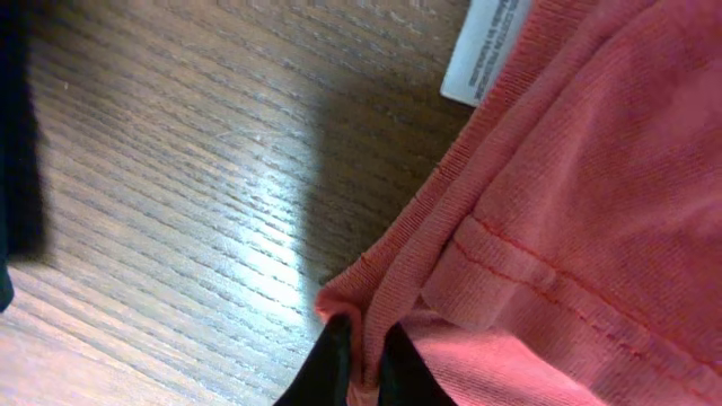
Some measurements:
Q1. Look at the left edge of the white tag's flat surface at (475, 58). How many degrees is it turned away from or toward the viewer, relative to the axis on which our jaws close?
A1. Away from the viewer by 6 deg.

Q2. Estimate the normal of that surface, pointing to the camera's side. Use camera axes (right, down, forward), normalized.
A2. [-0.11, 0.32, -0.94]

